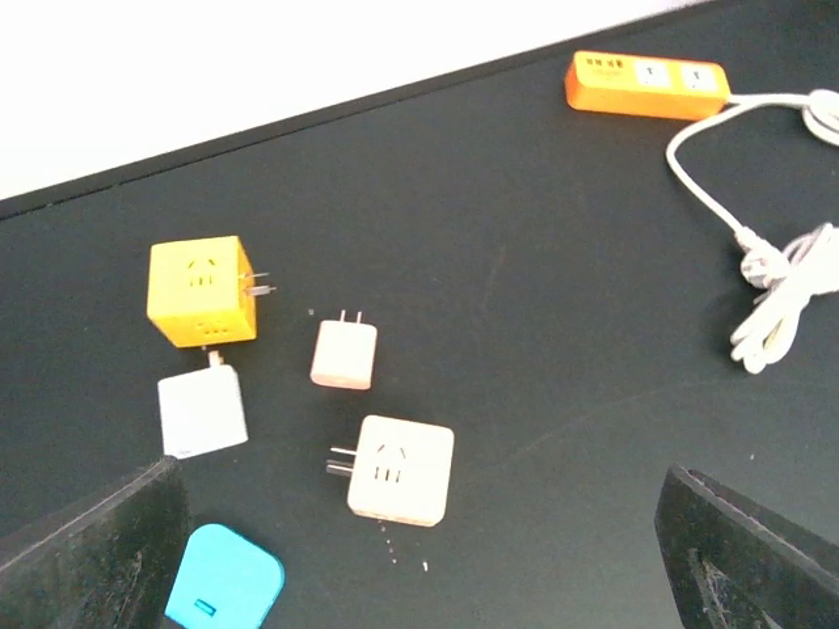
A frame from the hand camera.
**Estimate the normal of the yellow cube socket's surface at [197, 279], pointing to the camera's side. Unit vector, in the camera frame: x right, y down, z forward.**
(0.08, -0.39, -0.92)

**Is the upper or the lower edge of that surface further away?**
upper

